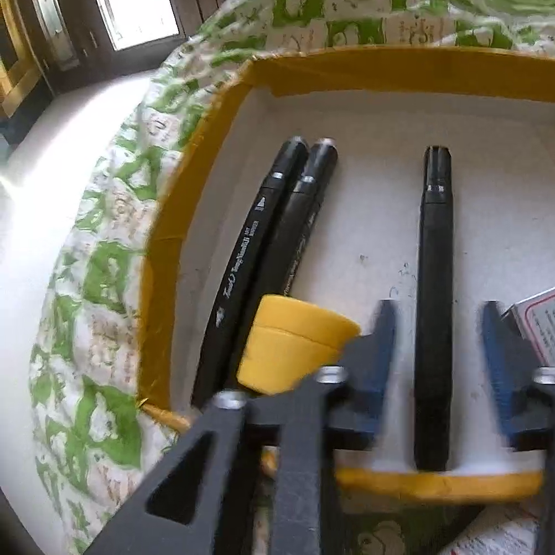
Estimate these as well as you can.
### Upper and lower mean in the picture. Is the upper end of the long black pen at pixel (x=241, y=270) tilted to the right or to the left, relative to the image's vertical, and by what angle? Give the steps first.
Ends: upper (x=299, y=137); lower (x=203, y=409)
Result: 20 degrees right

